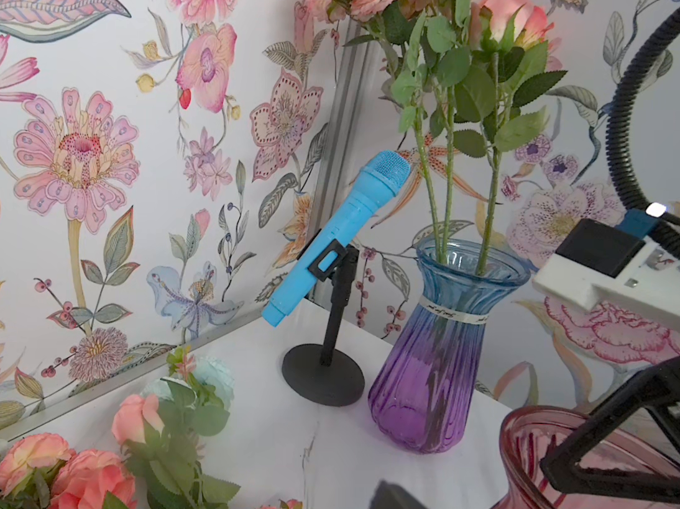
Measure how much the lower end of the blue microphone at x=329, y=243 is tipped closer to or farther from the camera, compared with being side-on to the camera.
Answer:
3° closer to the camera
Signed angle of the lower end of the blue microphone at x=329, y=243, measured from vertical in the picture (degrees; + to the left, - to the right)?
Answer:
39
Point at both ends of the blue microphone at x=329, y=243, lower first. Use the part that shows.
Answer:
x=266, y=320 and x=400, y=155
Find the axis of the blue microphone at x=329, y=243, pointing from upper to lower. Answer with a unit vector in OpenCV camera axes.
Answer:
[-0.63, 0.77, -0.05]
